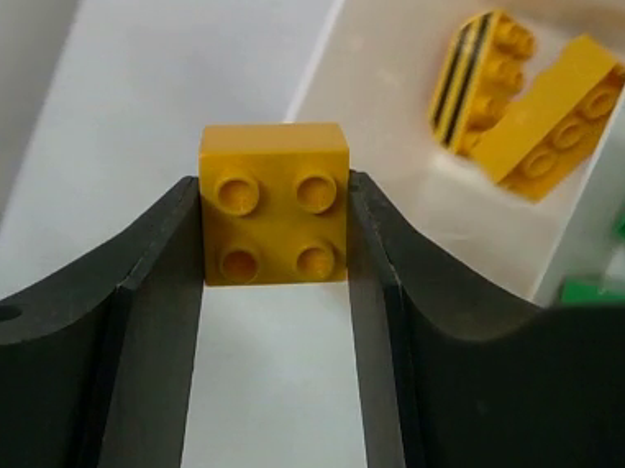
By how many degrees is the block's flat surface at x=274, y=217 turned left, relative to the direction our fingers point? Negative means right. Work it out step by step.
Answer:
Normal (right, down, forward): x=0.08, y=0.43, z=-0.90
Fingers: x=-0.02, y=-0.88, z=0.48
Result: -4
